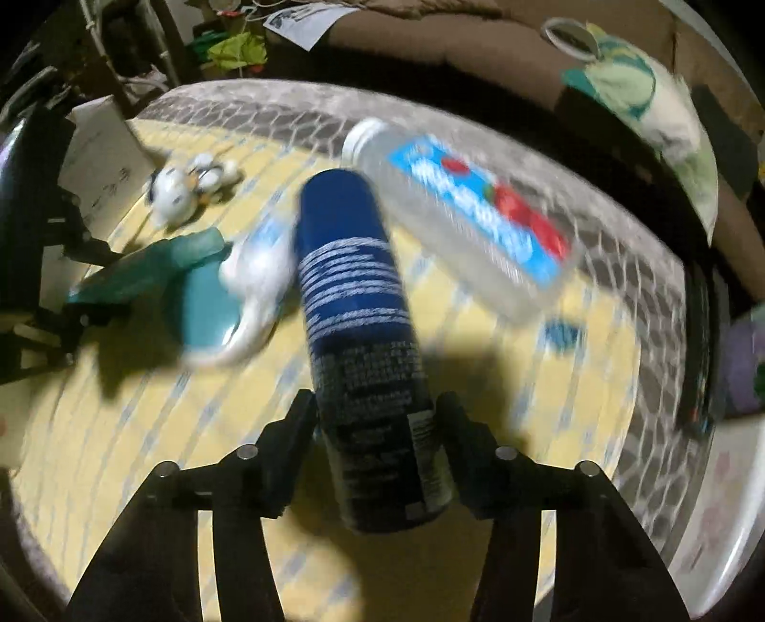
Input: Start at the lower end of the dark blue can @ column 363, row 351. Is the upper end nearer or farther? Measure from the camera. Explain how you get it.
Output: Ends: upper column 329, row 169; lower column 401, row 530
Axis, lower to upper (right, down, forward): (-0.21, -0.88, 0.43)
Result: farther
